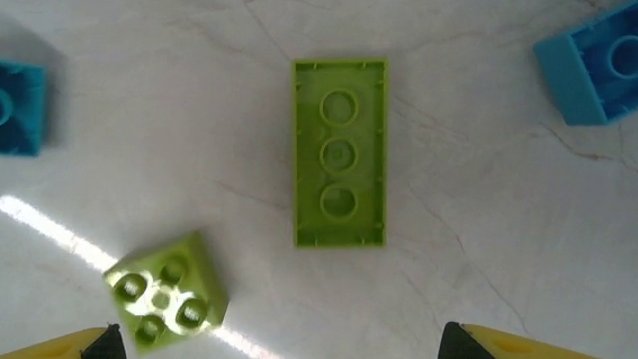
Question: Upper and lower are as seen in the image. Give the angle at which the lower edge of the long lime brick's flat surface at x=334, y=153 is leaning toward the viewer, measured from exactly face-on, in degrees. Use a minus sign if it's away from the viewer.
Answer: -3

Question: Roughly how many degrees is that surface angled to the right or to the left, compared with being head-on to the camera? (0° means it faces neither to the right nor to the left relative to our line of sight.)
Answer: 5° right

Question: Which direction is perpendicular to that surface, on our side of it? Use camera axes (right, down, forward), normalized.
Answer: [0.05, 0.11, -0.99]

